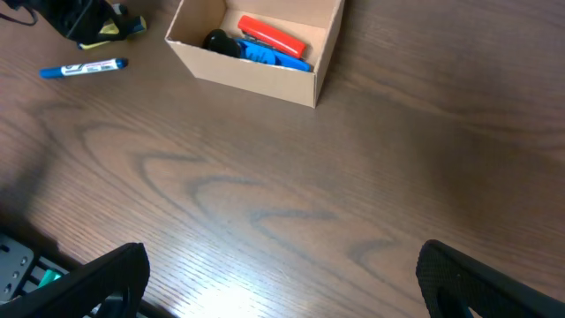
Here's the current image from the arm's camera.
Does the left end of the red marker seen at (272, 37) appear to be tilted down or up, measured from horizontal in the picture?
Up.
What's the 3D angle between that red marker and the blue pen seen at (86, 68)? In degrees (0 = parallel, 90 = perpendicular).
34°.
